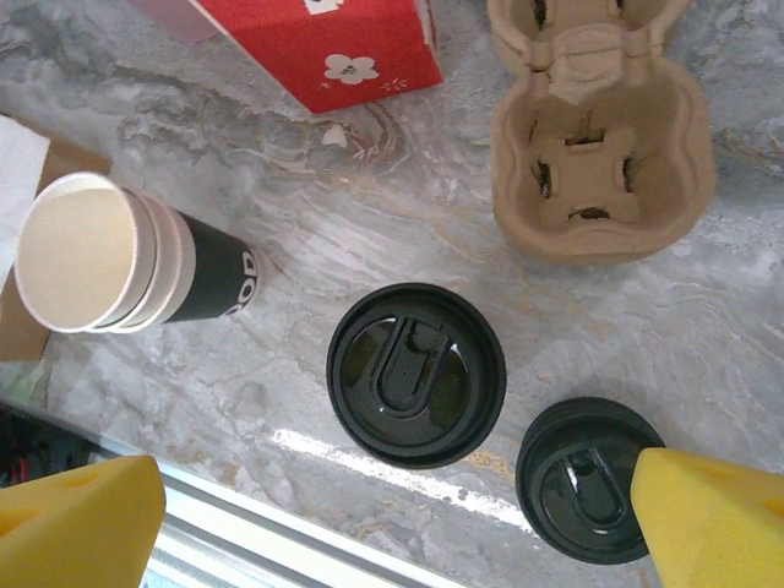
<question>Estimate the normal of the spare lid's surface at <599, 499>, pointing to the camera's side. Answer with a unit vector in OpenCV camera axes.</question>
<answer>x=-0.34, y=0.07, z=-0.94</answer>
